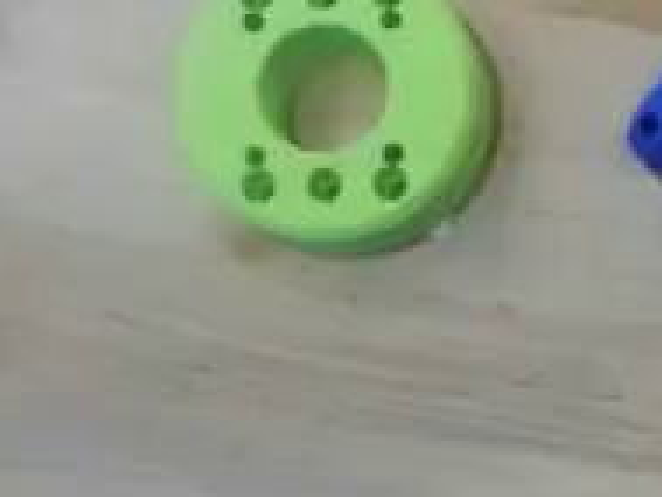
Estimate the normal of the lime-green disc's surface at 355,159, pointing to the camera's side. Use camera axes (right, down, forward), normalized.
x=-0.36, y=-0.29, z=-0.89
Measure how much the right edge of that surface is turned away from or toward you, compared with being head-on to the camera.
21° toward
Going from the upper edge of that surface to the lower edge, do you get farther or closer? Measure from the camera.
closer
